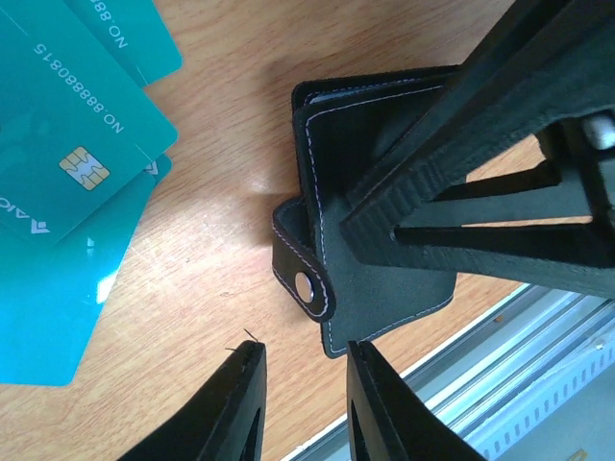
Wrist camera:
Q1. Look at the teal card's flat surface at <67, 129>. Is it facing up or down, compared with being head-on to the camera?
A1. Down

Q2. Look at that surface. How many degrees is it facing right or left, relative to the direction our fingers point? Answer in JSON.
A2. {"direction": "right", "degrees": 24}

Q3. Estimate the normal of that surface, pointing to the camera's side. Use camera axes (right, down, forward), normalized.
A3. [0.40, 0.37, -0.84]

